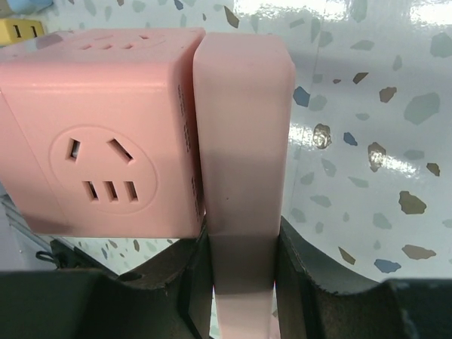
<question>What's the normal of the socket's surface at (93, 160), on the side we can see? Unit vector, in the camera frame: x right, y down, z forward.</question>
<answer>(-0.03, 0.55, -0.83)</answer>
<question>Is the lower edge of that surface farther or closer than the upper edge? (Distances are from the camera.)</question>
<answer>farther</answer>
